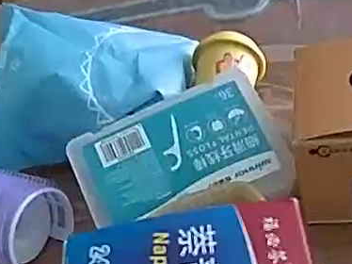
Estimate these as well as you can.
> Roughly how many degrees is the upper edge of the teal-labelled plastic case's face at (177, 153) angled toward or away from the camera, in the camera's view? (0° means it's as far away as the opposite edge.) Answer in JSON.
{"direction": "away", "degrees": 24}
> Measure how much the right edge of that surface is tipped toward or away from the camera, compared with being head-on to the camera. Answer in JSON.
{"direction": "toward", "degrees": 7}
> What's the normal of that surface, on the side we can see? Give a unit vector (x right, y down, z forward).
(-0.12, -0.44, -0.89)
